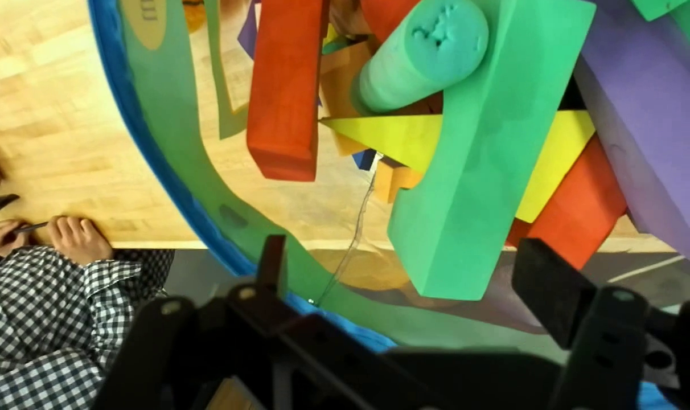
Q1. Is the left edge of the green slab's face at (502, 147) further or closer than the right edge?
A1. closer

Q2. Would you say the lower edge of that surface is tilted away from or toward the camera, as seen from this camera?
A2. away

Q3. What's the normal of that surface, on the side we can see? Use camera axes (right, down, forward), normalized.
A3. x=0.11, y=0.38, z=-0.92

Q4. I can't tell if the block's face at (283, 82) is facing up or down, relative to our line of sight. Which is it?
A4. up

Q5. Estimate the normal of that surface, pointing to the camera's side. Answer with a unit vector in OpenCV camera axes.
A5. x=0.05, y=-0.19, z=-0.98

